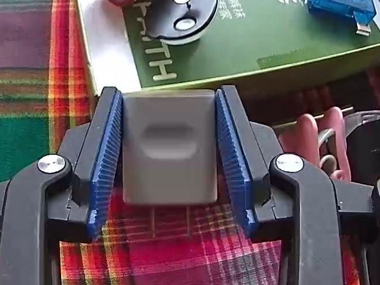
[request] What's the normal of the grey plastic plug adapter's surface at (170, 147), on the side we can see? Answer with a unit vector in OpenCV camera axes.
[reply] x=0.06, y=0.23, z=-0.97
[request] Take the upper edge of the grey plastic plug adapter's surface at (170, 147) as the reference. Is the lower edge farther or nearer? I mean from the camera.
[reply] farther
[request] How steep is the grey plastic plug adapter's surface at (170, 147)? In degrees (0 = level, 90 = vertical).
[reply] 34°
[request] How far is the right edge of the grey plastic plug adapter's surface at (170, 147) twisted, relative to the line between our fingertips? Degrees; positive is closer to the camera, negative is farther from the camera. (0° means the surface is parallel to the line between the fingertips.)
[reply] 2
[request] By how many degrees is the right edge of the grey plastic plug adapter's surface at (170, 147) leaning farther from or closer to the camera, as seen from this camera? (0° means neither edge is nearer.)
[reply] 0°
